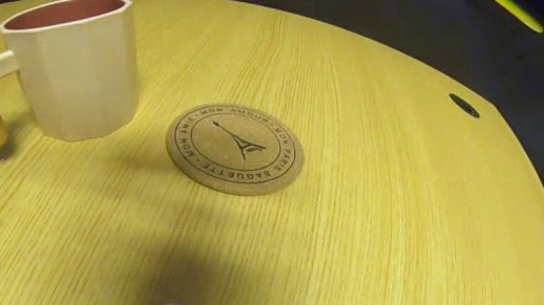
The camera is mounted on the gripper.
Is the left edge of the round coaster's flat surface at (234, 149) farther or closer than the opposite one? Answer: Closer.
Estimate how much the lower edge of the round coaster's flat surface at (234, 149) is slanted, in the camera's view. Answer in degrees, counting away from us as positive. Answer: -46
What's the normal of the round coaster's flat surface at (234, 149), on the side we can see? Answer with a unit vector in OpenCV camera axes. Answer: [0.25, -0.71, -0.66]
